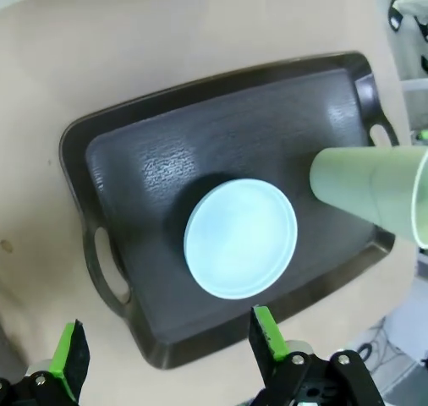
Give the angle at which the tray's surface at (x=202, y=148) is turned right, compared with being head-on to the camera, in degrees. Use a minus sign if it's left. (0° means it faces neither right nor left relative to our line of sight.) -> 18
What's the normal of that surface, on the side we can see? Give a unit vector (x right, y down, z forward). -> (0.35, 0.18, -0.92)
